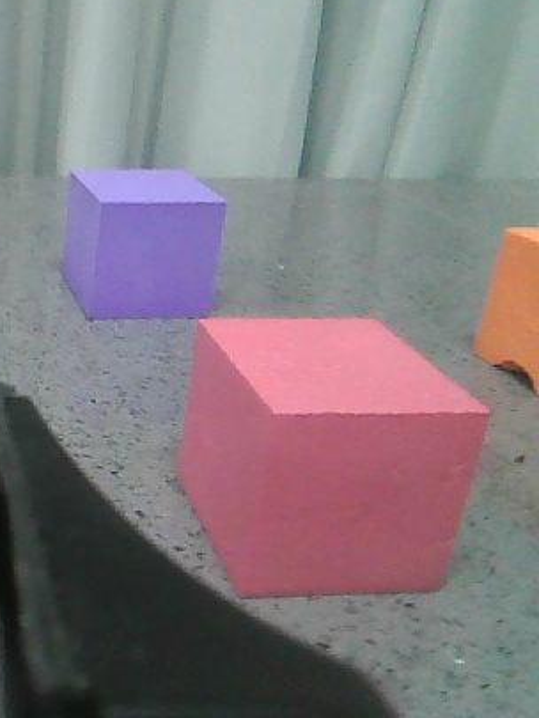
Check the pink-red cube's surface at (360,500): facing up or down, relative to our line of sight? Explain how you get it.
Normal (right, down, forward): (0.35, 0.45, -0.82)
Result: Down.
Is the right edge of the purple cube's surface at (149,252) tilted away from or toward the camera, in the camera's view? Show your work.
Normal (right, down, forward): (0.41, 0.46, -0.79)
Result: Away from the camera.
